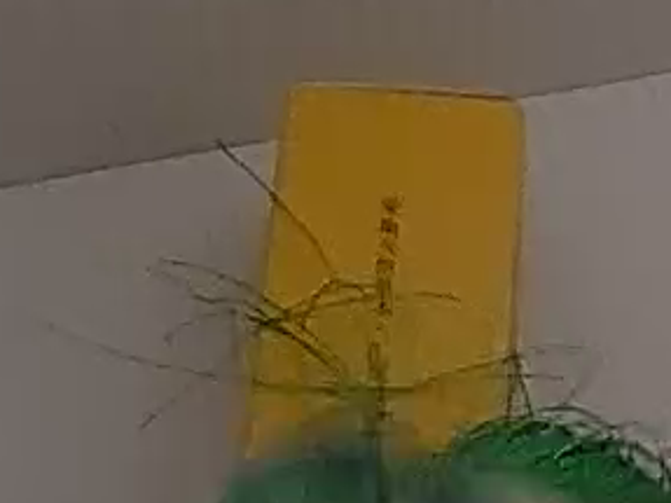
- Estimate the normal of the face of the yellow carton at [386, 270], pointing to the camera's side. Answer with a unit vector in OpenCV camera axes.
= [-0.02, -0.47, -0.88]
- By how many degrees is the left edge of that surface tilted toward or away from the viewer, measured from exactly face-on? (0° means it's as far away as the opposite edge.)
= 0 degrees
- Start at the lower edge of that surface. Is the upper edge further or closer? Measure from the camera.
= Further
